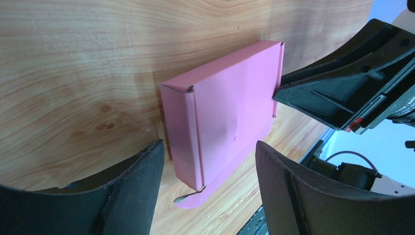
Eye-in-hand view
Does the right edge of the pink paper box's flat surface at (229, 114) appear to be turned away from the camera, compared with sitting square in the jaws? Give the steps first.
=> Normal (right, down, forward): [0.76, 0.26, -0.60]
Line between the fingertips: [1.00, 0.01, -0.01]
Result: Yes
